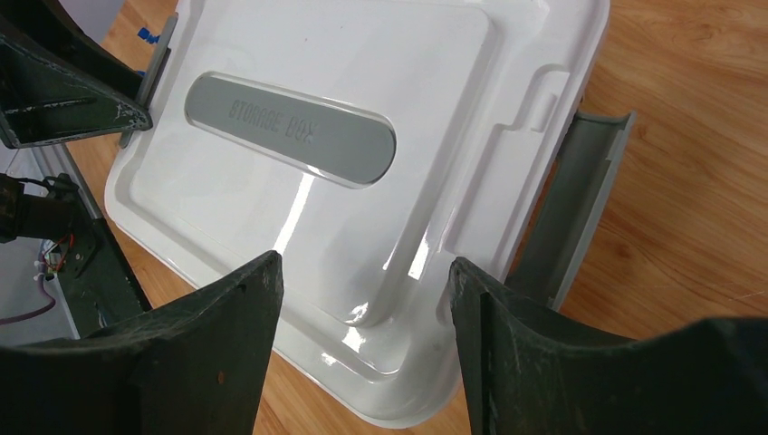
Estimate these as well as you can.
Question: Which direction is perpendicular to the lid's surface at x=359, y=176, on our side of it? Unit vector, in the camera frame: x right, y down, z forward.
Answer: (-0.47, -0.16, -0.87)

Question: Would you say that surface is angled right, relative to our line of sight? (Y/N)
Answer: N

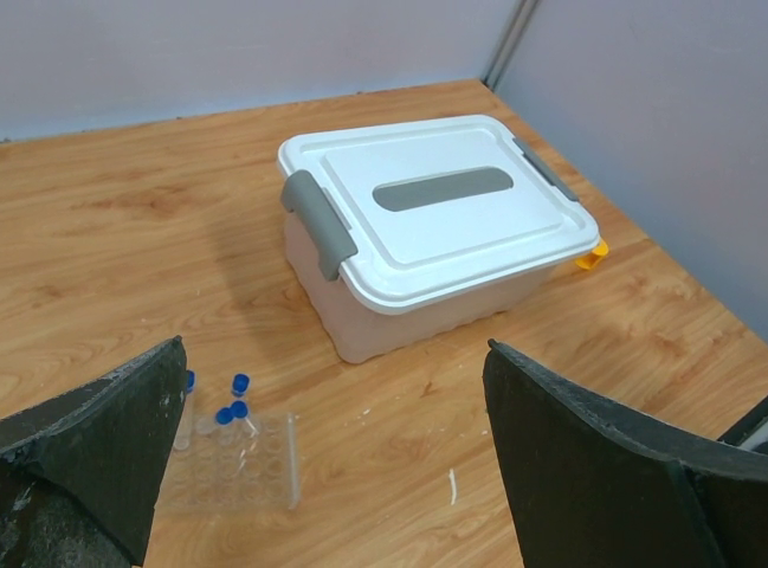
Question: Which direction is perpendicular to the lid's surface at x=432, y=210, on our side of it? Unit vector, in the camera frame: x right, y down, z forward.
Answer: (0.28, -0.61, -0.74)

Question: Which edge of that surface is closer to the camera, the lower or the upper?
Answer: the lower edge

